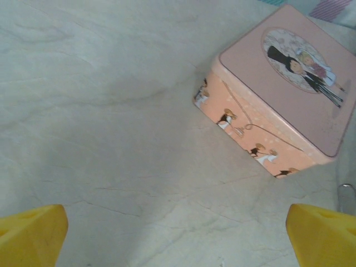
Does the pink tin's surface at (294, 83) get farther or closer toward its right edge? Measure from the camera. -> Farther.
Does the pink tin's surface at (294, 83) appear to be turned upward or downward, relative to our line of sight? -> Up.
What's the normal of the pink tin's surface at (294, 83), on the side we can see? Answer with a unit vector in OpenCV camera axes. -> (0.31, -0.43, -0.85)
